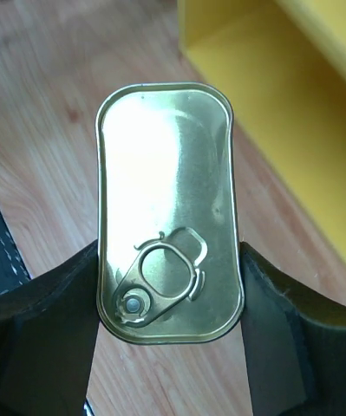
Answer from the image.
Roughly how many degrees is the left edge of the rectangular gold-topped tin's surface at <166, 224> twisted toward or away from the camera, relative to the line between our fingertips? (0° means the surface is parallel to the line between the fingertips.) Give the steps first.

Normal (right, down, forward): [-0.04, -0.20, -0.98]
Line between the fingertips: [1.00, 0.00, -0.04]
Result: 0°

